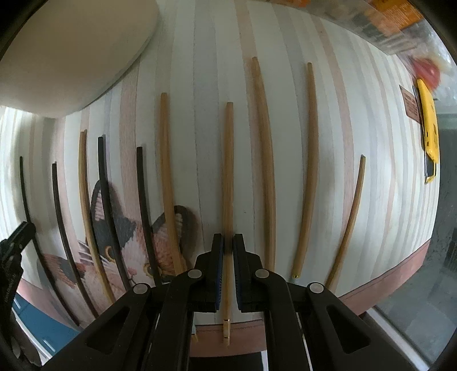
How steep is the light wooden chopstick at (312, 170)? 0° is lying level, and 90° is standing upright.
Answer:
1 deg
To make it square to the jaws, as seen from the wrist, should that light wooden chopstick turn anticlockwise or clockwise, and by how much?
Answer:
turn it 3 deg anticlockwise
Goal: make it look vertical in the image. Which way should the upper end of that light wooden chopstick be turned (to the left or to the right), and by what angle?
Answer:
turn it 4 deg to the left
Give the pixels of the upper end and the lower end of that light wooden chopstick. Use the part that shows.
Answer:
(308, 62) and (294, 278)
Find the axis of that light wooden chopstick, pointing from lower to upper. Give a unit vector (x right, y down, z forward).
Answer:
[0.06, -0.99, -0.08]
